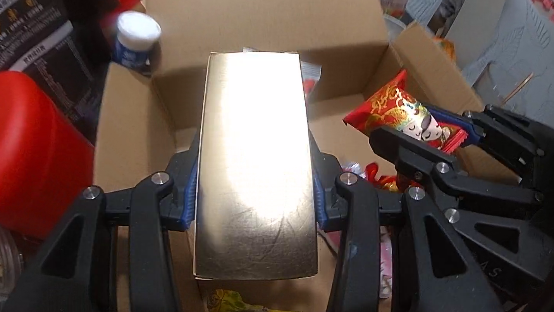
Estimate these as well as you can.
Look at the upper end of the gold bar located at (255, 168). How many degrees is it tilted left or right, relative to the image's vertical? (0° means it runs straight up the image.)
1° left
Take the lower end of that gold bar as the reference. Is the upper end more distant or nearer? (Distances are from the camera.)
more distant
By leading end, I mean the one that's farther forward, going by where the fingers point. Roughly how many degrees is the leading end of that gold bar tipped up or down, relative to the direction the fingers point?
40° up
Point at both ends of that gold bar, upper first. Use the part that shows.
(252, 52) and (257, 280)
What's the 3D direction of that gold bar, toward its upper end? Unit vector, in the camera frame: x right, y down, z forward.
x=-0.06, y=-0.97, z=0.24
